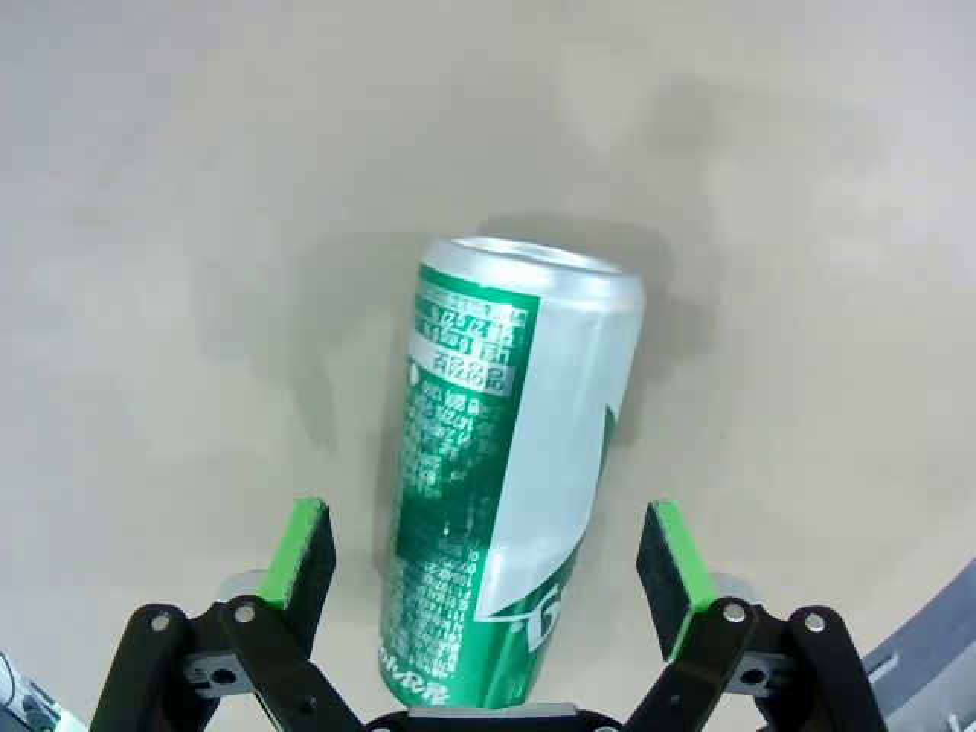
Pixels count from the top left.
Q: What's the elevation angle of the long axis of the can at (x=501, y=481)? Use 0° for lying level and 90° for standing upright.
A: 1°
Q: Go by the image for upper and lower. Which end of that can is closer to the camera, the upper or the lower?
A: the upper end
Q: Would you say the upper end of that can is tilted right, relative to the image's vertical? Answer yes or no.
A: yes
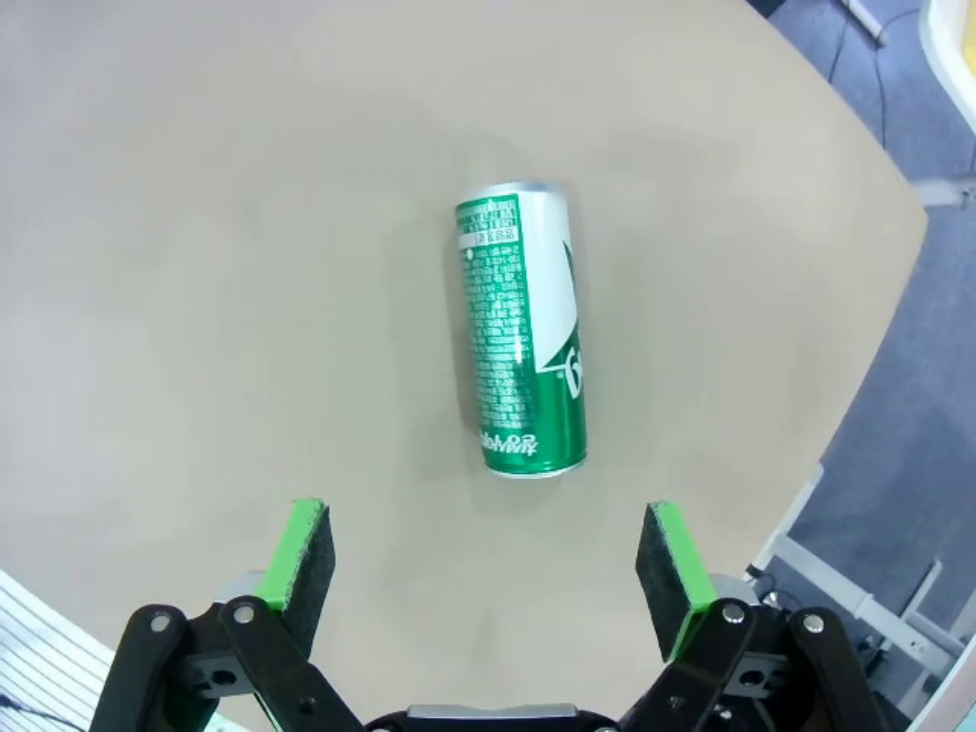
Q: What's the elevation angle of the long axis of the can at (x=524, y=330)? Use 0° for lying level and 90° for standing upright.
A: 1°
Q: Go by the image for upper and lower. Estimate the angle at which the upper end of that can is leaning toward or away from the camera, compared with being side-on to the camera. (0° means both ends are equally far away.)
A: toward the camera by 5°
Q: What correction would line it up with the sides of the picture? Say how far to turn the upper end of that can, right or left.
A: turn it right by 5°
